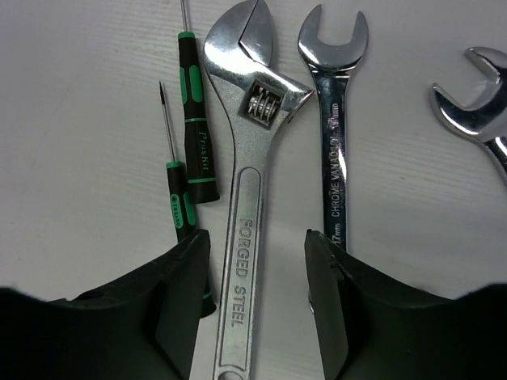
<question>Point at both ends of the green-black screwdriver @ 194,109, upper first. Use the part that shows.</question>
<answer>182,0 and 204,202</answer>
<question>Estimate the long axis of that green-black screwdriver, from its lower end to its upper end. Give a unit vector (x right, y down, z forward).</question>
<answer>(-0.10, -0.99, -0.05)</answer>
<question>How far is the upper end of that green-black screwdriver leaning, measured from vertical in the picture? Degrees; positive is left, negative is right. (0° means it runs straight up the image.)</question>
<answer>6</answer>
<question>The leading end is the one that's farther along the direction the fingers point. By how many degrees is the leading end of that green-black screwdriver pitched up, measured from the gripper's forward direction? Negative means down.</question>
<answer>45</answer>
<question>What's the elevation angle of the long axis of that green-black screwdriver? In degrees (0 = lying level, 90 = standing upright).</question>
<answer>4 degrees</answer>
